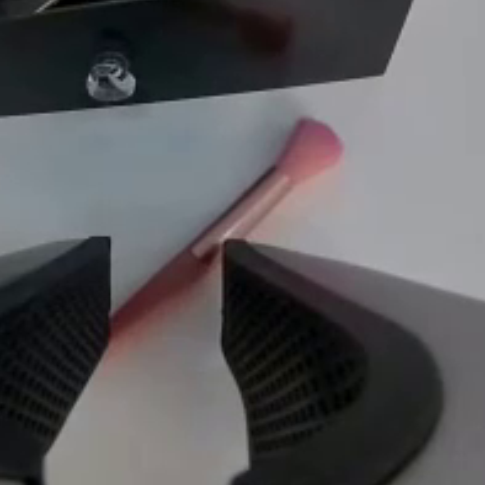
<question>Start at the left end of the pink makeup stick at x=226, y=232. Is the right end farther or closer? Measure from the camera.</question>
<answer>farther</answer>
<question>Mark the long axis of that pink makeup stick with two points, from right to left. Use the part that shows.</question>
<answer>x=330, y=129 and x=108, y=331</answer>
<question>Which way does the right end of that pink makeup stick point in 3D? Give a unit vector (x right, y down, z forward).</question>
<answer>(0.72, -0.68, 0.17)</answer>
